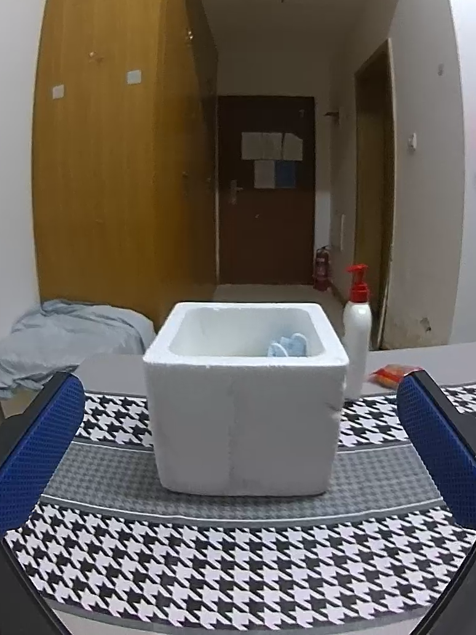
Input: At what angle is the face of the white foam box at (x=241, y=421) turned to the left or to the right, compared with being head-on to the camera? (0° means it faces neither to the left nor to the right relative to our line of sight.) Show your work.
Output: Normal (right, down, forward): [-0.03, 0.34, -0.94]
Result: Left by 1°.
